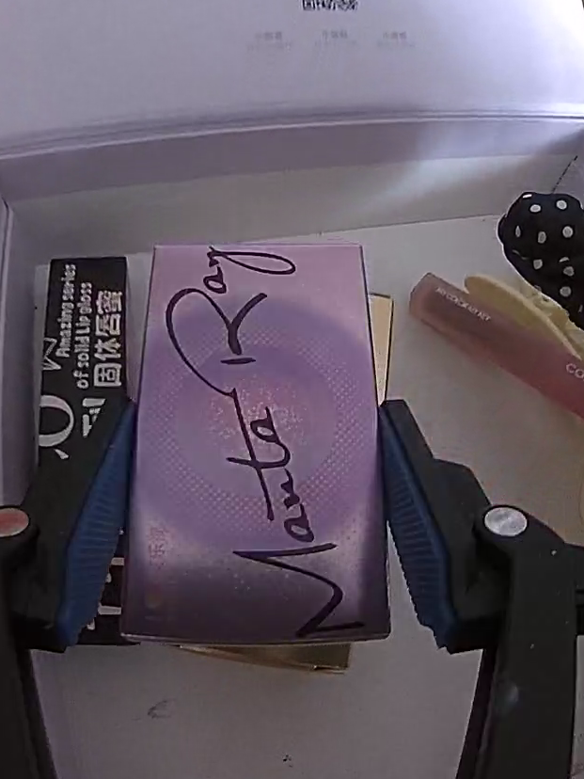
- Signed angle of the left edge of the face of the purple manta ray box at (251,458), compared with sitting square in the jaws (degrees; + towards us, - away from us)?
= 0
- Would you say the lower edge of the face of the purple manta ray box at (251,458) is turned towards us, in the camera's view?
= yes
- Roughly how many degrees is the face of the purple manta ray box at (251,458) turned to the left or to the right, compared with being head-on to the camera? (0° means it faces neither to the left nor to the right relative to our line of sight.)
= 1 degree to the right
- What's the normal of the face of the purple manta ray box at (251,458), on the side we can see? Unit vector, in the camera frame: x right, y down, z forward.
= (0.08, -0.35, -0.93)
